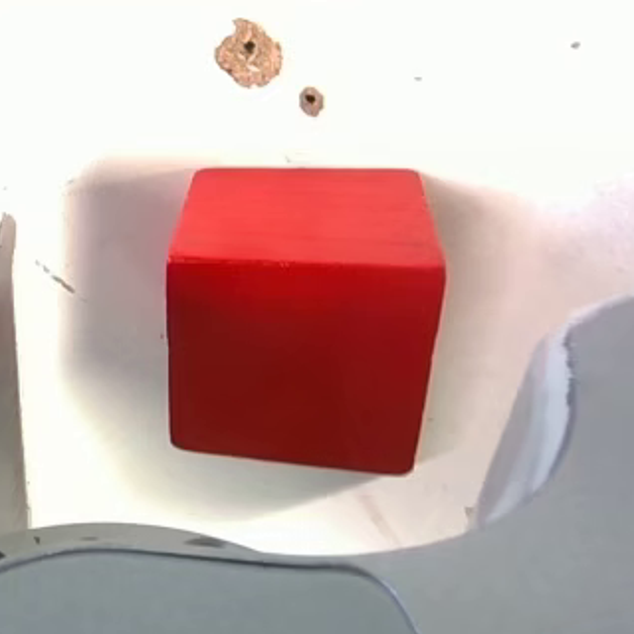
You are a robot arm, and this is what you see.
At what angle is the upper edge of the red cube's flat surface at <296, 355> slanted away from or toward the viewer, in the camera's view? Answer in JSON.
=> {"direction": "toward", "degrees": 32}
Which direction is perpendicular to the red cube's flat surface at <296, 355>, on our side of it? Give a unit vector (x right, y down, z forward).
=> x=0.01, y=0.50, z=-0.87
